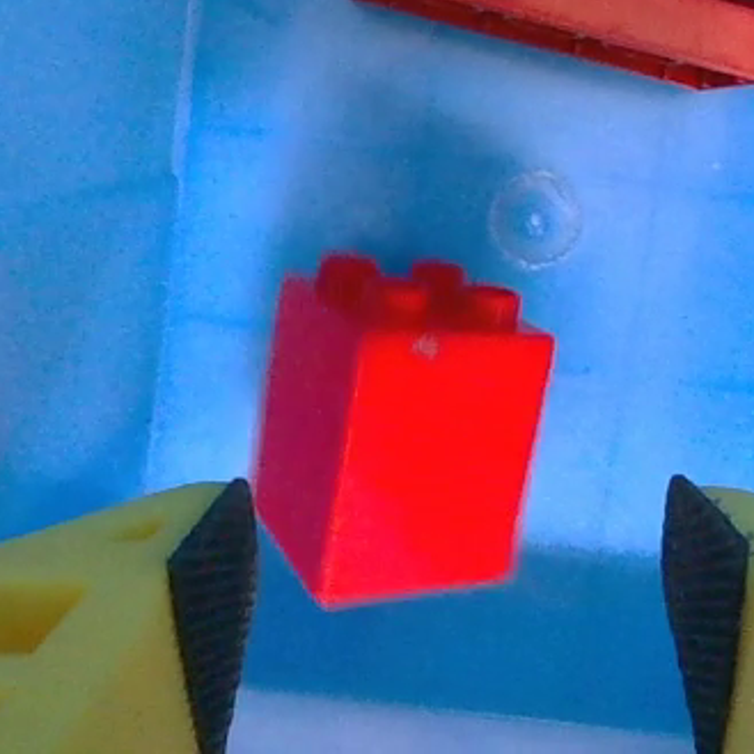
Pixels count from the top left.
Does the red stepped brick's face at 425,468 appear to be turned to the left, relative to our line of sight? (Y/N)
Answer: N
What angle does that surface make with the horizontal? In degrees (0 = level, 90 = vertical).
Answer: 20°
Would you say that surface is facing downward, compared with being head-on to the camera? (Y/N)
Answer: Y
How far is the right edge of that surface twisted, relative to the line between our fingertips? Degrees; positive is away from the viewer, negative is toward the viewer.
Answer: 21
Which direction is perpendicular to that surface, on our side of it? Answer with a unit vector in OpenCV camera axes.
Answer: (0.27, 0.30, -0.92)
